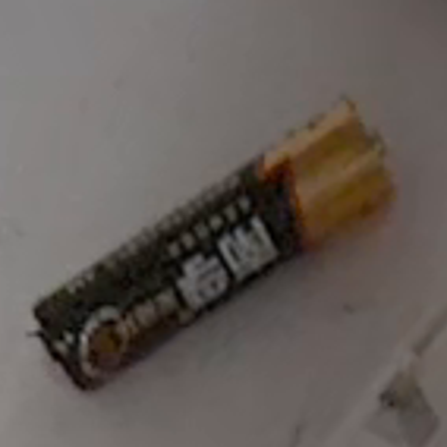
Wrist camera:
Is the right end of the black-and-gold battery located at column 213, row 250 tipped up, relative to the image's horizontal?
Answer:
Yes
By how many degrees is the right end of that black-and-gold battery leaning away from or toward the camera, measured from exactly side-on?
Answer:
Toward by 2 degrees
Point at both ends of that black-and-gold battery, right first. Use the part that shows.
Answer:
column 381, row 140 and column 46, row 359
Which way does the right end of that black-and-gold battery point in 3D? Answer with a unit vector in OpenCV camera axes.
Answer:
(0.86, -0.51, -0.03)
